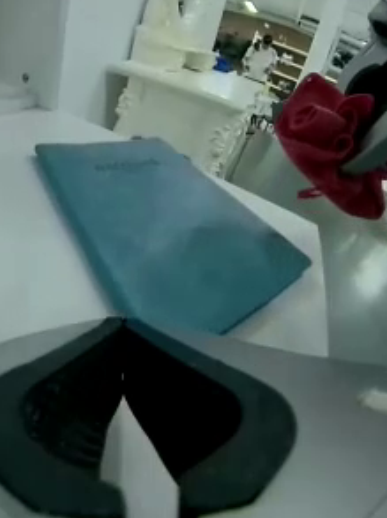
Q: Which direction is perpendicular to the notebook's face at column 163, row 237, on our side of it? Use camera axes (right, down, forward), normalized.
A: (0.35, -0.66, -0.67)
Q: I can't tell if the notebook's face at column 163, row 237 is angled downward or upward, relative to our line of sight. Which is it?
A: Up.
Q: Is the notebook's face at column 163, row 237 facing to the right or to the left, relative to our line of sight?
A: Right.
